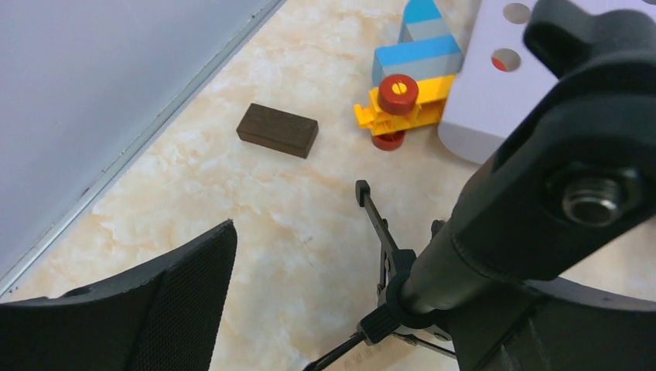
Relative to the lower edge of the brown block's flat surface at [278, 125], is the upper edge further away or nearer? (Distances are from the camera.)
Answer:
Further away
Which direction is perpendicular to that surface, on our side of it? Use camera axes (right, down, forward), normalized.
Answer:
[-0.05, -0.39, -0.92]
